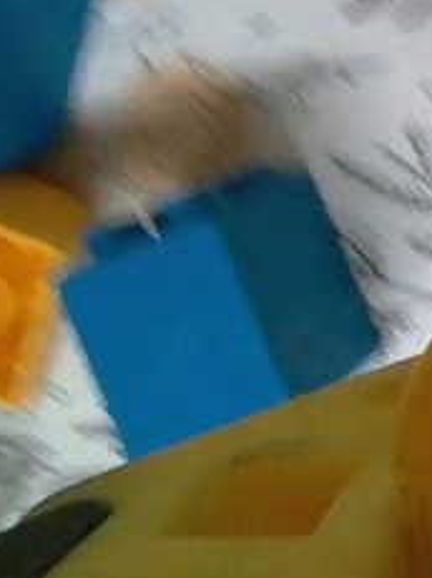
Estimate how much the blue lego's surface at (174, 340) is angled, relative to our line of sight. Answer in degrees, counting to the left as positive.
35

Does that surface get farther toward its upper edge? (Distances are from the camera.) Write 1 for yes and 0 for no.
0

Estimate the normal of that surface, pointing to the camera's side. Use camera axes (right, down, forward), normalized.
[-0.52, 0.31, -0.79]

